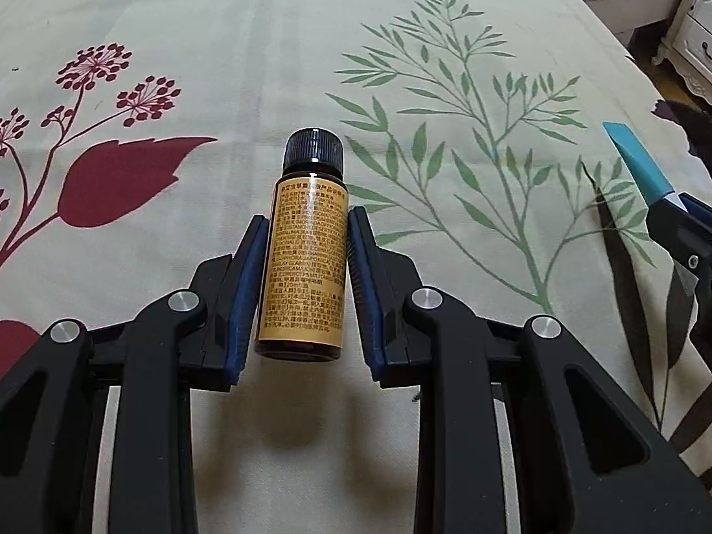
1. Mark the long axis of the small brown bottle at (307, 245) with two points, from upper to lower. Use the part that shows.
(317, 128) and (296, 361)
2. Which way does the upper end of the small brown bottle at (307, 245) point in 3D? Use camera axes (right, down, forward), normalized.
x=0.02, y=-0.94, z=0.34
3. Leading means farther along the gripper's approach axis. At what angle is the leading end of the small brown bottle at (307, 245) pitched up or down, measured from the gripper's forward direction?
up by 35 degrees
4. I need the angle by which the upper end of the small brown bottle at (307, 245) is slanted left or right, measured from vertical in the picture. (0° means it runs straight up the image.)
right by 5 degrees
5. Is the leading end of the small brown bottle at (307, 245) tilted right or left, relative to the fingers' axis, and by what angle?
right by 6 degrees
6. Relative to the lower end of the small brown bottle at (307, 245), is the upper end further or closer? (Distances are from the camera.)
further
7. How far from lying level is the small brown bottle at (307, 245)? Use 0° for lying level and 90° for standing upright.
4 degrees
